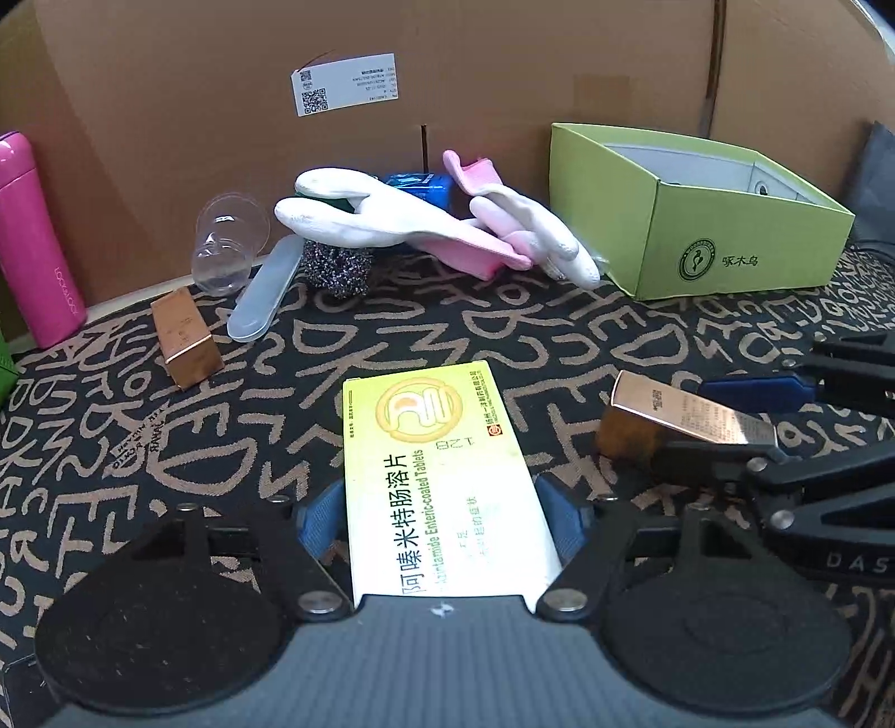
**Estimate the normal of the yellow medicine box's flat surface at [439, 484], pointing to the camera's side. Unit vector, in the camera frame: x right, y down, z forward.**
[-0.01, -0.75, -0.66]

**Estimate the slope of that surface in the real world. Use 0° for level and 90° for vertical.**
1°

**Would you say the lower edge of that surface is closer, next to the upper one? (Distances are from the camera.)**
yes

